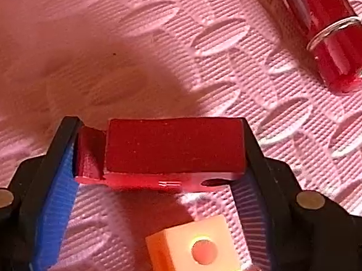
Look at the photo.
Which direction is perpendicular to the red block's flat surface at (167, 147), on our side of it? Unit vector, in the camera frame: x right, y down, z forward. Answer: x=0.07, y=-0.28, z=-0.96
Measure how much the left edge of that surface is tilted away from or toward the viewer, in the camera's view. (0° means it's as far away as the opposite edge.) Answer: toward the viewer by 2 degrees
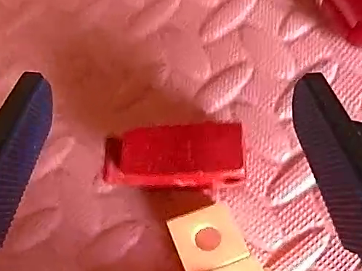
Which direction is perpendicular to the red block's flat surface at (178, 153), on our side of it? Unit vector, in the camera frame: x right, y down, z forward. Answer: x=-0.24, y=-0.21, z=-0.95
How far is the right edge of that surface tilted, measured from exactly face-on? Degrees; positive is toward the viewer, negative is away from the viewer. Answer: 14
